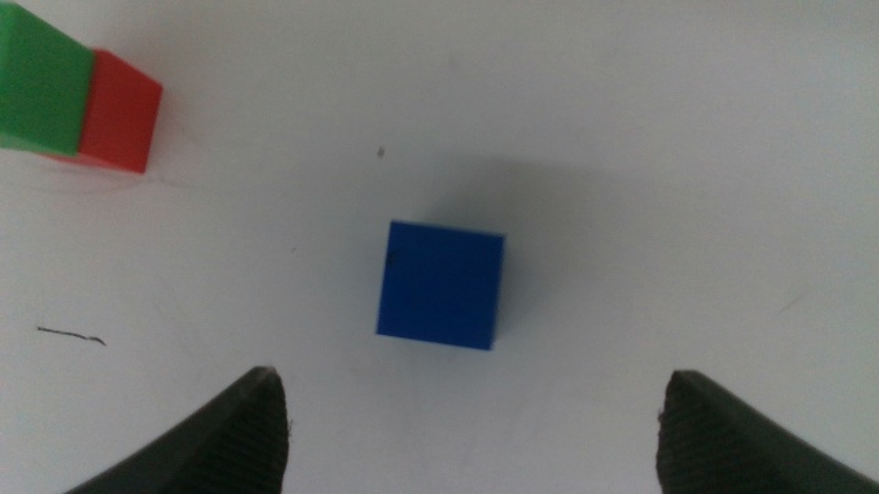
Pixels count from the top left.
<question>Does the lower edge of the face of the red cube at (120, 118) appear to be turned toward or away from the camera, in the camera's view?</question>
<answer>away from the camera</answer>
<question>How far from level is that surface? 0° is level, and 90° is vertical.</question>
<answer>89 degrees</answer>
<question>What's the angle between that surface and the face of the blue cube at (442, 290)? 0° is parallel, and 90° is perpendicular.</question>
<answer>89 degrees</answer>
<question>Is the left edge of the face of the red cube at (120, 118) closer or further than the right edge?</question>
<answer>closer</answer>
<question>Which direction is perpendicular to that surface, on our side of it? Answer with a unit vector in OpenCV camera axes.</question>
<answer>(0.97, 0.21, -0.11)</answer>
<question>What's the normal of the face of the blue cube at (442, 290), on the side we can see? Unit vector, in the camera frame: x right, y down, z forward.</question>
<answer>(-0.11, -0.07, -0.99)</answer>
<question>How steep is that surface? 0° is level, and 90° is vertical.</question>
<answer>2 degrees</answer>
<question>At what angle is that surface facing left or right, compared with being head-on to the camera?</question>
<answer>6 degrees left</answer>
